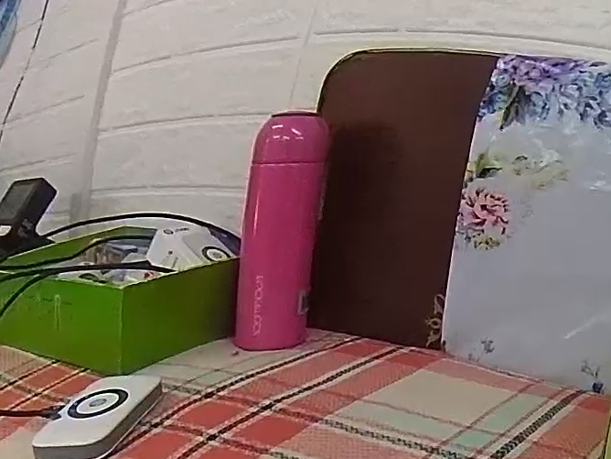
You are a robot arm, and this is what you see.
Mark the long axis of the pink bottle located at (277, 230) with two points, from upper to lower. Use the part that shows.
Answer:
(295, 111) and (270, 350)
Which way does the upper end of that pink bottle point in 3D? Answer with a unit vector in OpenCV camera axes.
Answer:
x=0.04, y=-1.00, z=-0.07
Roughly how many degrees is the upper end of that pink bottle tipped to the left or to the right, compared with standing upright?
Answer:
0°
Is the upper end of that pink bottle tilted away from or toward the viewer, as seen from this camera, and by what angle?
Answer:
4° toward the viewer
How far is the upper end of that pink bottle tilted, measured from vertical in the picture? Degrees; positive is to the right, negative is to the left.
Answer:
6
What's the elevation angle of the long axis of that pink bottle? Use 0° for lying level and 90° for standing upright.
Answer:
86°
